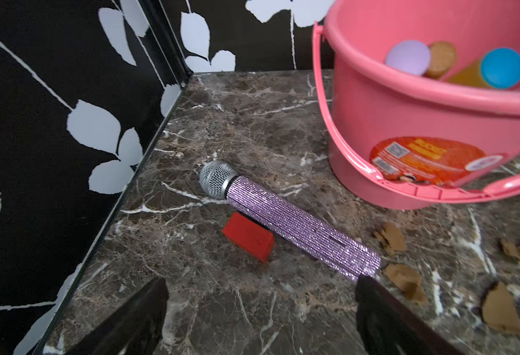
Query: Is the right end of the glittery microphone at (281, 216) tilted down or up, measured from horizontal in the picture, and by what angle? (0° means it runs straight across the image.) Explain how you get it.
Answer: Ends: right (376, 274); left (202, 168)
Result: down by 32 degrees
